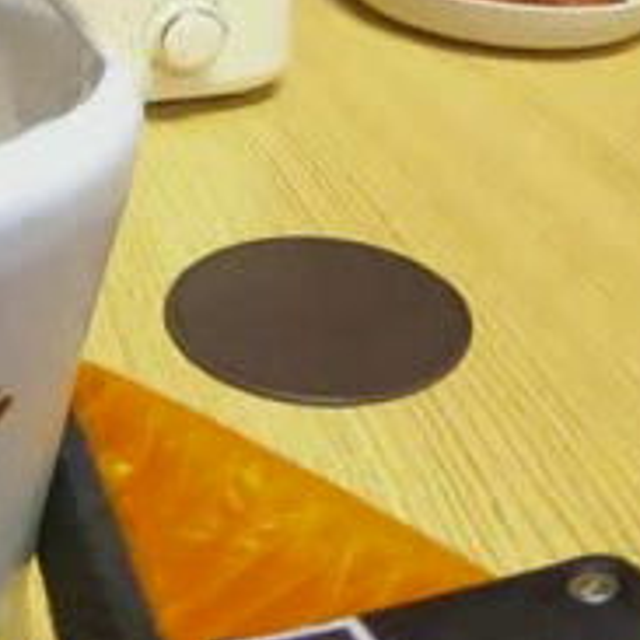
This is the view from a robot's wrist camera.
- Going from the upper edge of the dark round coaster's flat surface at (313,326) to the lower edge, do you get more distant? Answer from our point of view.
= Nope
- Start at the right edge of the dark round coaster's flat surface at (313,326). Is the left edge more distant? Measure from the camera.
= Nope
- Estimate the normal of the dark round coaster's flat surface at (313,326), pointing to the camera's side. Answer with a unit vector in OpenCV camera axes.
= x=0.15, y=-0.76, z=-0.63
